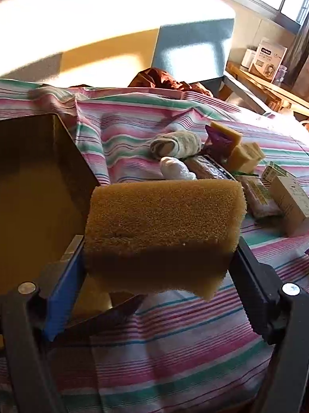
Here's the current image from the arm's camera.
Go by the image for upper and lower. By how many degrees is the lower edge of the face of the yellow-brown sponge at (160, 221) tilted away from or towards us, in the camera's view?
32 deg towards.

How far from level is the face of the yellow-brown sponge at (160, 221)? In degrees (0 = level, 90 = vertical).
23 deg.

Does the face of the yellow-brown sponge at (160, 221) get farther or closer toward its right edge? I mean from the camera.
Closer.

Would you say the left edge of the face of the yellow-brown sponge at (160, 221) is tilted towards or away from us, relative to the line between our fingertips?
Away.

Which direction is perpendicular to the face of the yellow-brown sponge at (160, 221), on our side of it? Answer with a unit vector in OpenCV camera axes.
x=-0.15, y=-0.58, z=-0.80

